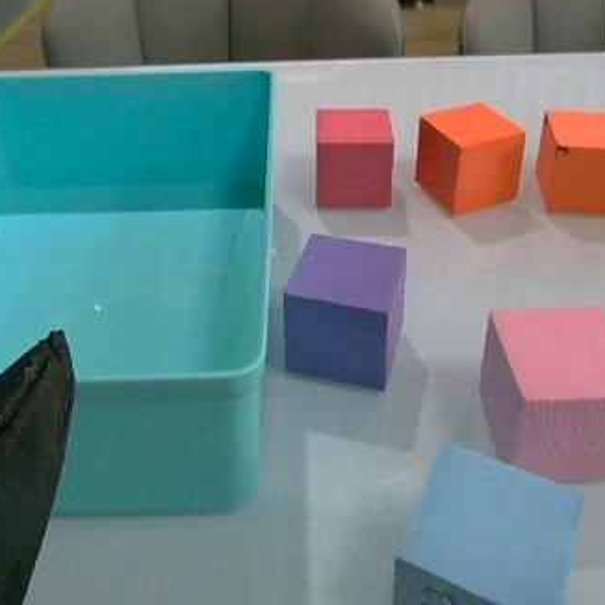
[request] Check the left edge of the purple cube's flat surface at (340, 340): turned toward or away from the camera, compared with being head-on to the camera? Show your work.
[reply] Normal (right, down, forward): [-0.26, 0.66, -0.70]
Result: Away
